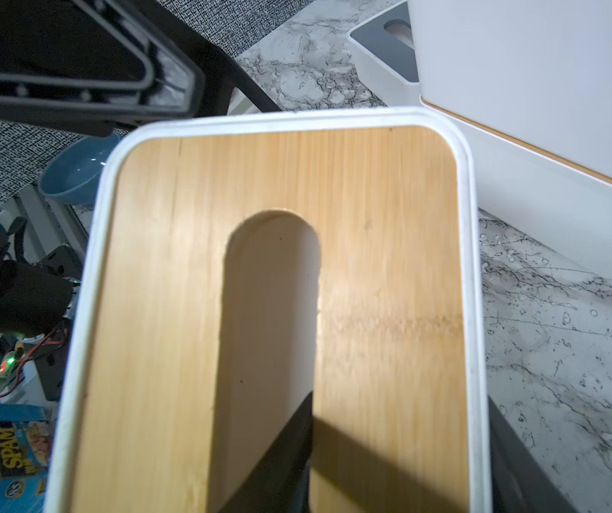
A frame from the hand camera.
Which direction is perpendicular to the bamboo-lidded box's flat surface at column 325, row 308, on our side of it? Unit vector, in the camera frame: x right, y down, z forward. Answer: (-0.37, -0.17, -0.91)
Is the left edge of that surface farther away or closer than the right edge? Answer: farther away
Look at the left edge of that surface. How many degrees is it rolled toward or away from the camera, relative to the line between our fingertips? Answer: 4° away
